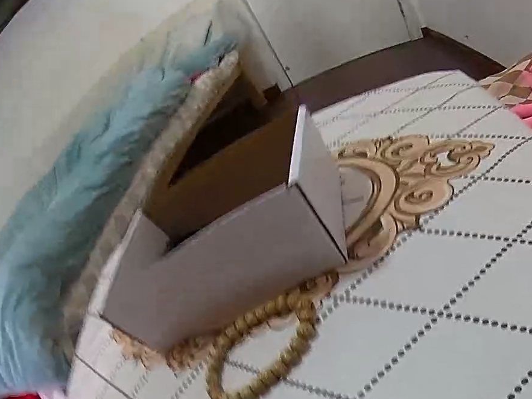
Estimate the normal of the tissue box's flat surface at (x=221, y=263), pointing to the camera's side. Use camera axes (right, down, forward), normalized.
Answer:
x=-0.07, y=0.55, z=-0.83
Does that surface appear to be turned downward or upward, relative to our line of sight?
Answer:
downward
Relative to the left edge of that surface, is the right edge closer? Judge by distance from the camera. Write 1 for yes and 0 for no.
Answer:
1
